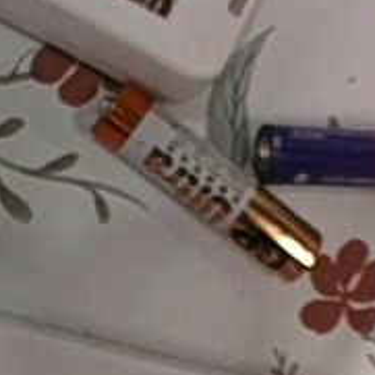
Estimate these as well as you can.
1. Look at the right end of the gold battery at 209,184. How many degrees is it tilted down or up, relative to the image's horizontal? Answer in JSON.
{"direction": "down", "degrees": 38}
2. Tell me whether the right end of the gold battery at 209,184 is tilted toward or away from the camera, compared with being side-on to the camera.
away
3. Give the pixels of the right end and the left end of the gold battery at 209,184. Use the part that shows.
311,267 and 104,103
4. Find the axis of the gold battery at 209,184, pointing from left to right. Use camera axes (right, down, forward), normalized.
(0.78, 0.60, 0.20)
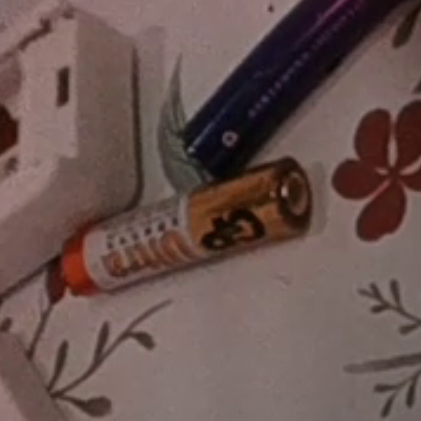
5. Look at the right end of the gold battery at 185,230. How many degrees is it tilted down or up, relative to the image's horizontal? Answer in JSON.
{"direction": "up", "degrees": 18}
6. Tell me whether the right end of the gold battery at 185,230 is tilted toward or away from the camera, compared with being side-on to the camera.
toward
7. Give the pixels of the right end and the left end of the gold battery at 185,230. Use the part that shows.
311,192 and 60,276
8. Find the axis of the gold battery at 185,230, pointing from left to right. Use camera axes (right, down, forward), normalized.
(0.80, -0.23, -0.55)
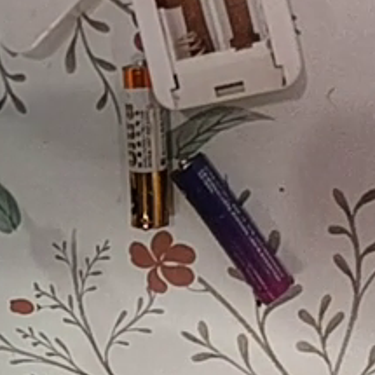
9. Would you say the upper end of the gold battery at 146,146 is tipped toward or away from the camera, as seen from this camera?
toward
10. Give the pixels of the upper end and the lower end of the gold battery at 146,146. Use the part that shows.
136,63 and 154,229
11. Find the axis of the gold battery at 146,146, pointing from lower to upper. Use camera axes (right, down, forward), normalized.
(-0.09, -0.96, -0.26)
